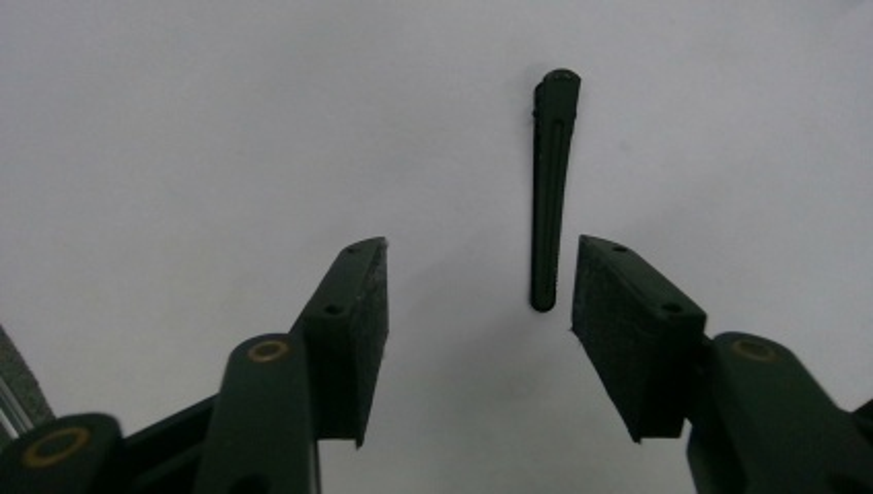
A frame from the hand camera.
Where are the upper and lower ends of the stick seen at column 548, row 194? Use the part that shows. column 557, row 69 and column 540, row 311
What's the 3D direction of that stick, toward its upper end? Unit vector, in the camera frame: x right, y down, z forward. (0.06, -1.00, -0.03)
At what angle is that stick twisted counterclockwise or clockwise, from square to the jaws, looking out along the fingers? clockwise by 4°
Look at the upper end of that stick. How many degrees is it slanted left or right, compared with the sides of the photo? right by 4°
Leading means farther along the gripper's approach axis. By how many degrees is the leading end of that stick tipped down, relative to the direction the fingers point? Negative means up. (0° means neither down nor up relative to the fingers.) -74
